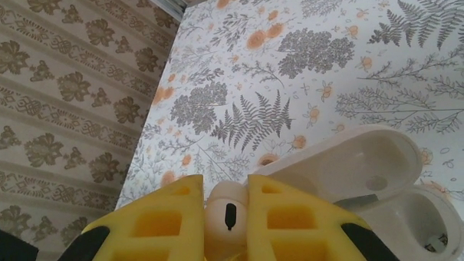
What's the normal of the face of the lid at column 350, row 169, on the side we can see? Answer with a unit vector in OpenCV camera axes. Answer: x=-0.20, y=0.38, z=-0.90
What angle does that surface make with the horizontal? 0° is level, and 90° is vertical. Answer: 50 degrees
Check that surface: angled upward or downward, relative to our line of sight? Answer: down
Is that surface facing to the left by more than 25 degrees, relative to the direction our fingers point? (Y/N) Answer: N
